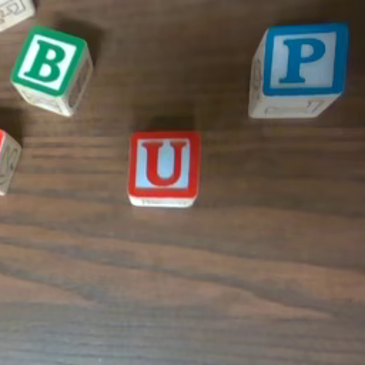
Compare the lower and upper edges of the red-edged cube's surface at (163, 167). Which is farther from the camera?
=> The upper edge.
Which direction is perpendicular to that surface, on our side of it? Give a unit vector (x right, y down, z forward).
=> x=0.03, y=-0.17, z=-0.98
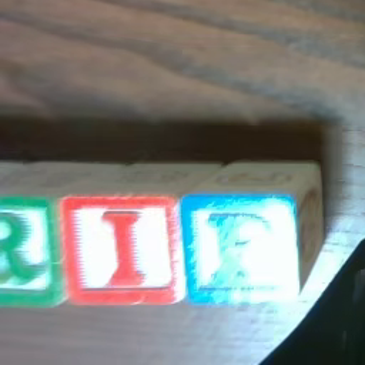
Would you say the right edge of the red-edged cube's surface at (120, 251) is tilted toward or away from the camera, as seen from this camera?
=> Toward the camera.
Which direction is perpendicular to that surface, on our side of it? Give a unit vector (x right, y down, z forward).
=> x=-0.45, y=0.27, z=-0.85
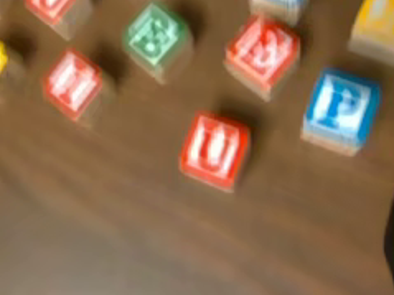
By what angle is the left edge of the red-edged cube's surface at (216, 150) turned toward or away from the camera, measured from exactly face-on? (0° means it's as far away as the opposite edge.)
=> 8° away from the camera.
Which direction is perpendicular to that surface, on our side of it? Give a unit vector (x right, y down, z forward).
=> x=-0.17, y=-0.15, z=-0.97
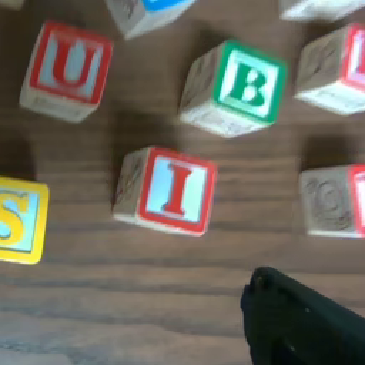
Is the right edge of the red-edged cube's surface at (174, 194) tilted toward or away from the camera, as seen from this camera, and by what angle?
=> 25° away from the camera.
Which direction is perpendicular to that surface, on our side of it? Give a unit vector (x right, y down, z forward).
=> x=0.44, y=-0.06, z=-0.90
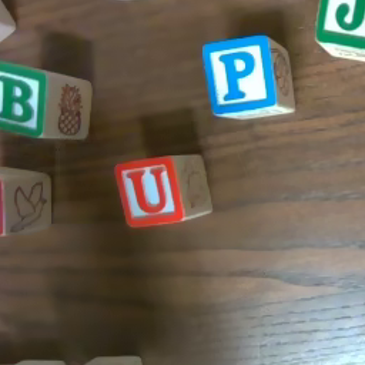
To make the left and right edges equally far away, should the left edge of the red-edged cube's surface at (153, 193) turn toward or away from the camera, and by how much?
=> Turn it 33° toward the camera.
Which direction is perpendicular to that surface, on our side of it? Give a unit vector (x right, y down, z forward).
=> x=-0.50, y=0.08, z=-0.86
